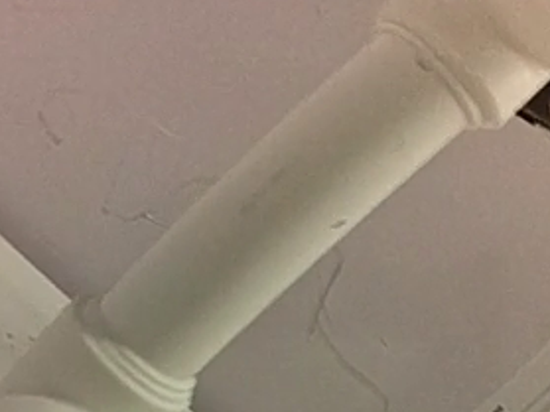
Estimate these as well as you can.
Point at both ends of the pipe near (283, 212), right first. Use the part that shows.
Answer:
(438, 73) and (133, 358)
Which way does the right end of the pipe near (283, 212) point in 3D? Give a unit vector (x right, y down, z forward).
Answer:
[0.72, -0.69, 0.00]
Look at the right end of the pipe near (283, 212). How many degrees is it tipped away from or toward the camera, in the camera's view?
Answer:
0 degrees.
